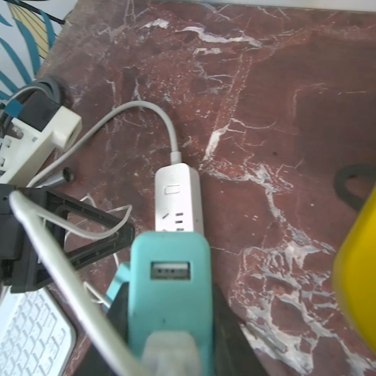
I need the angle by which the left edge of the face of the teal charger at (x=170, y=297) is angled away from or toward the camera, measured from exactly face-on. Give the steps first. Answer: Normal (right, down, forward): x=0.08, y=-0.17, z=-0.98
Result: Toward by 1 degree
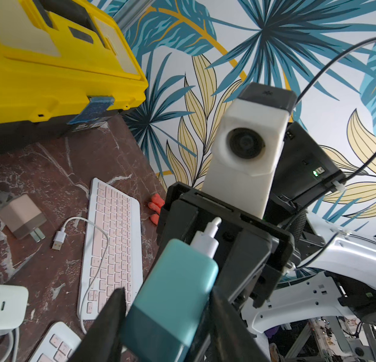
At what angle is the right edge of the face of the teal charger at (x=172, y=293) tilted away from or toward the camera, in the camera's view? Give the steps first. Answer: Normal (right, down, forward): x=0.14, y=-0.62, z=-0.77
Result: Away by 5 degrees
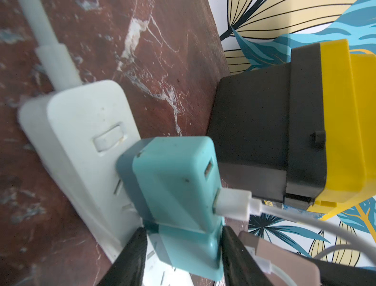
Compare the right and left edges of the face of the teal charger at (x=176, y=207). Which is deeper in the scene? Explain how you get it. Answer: Normal (right, down, forward): x=-0.35, y=0.46, z=-0.81
Result: Left
